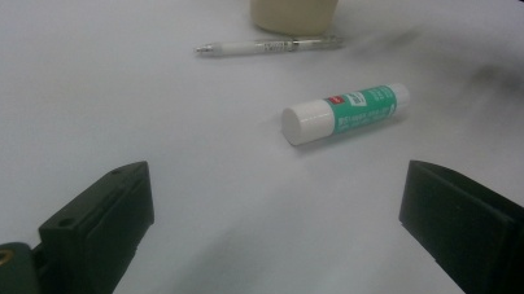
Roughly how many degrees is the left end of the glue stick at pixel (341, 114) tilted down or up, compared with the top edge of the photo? down by 16°
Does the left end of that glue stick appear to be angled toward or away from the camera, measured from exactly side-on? toward the camera
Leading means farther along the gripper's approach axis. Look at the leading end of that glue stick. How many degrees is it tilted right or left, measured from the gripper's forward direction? right by 67°
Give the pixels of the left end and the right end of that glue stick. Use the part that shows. (282, 131) and (409, 95)
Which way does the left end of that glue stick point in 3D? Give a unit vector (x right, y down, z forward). x=-0.89, y=0.27, z=-0.37
